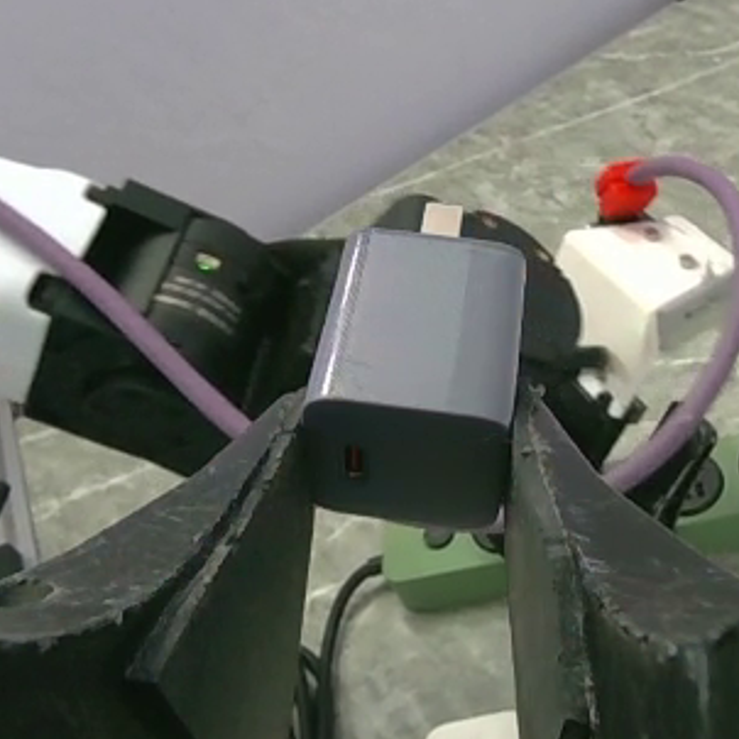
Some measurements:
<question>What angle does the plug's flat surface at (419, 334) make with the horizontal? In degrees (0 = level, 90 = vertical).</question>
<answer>26 degrees</answer>
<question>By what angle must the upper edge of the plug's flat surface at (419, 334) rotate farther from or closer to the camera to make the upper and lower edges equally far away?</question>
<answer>turn it 37 degrees closer to the camera</answer>
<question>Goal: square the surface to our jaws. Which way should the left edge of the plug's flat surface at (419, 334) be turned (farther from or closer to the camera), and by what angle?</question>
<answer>turn it 4 degrees farther from the camera</answer>
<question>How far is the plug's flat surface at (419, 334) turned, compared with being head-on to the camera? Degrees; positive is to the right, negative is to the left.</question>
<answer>4</answer>
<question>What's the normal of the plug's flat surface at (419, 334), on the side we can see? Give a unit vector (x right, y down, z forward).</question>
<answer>[0.01, -0.57, -0.82]</answer>
